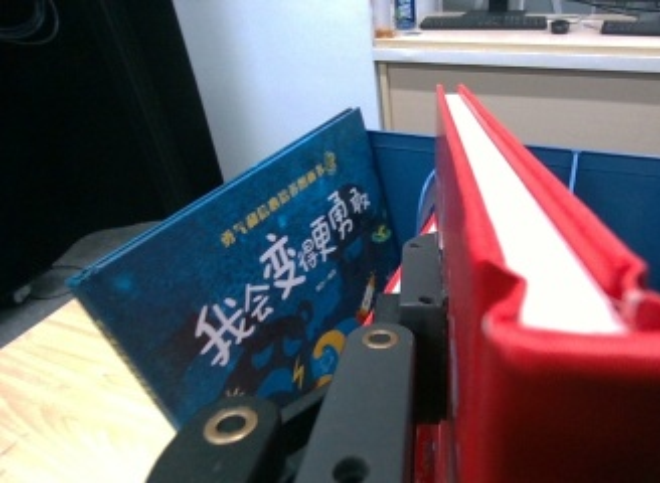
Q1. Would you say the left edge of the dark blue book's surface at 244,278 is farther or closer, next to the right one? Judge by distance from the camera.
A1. closer

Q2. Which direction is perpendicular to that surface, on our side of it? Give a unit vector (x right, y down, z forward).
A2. x=0.80, y=0.06, z=-0.60

